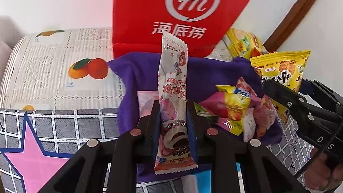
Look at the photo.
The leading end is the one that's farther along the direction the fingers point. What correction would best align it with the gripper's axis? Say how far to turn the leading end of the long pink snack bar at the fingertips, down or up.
turn it down by 61 degrees
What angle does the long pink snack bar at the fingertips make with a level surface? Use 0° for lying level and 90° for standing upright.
24 degrees
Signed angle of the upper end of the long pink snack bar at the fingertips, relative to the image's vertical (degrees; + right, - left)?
0
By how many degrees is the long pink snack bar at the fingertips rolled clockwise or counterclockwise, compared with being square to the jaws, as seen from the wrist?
counterclockwise by 1 degree
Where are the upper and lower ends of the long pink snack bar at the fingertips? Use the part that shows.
<172, 30> and <173, 174>
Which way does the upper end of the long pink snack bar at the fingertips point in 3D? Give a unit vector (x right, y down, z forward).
[0.00, -1.00, 0.04]
